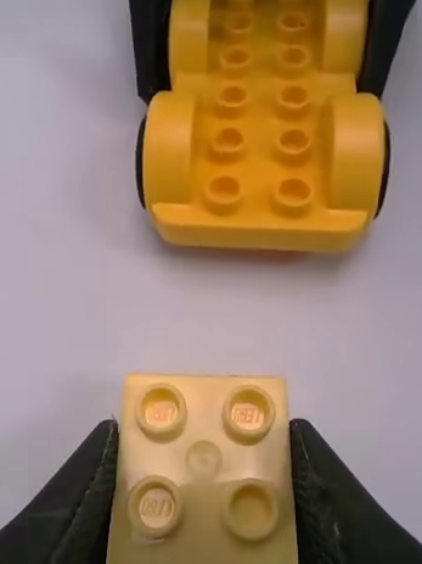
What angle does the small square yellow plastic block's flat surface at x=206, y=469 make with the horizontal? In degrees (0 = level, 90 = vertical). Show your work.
Normal (right, down, forward): x=-0.02, y=-0.37, z=-0.93
Up: x=-0.01, y=-0.48, z=-0.88
Result: 7 degrees
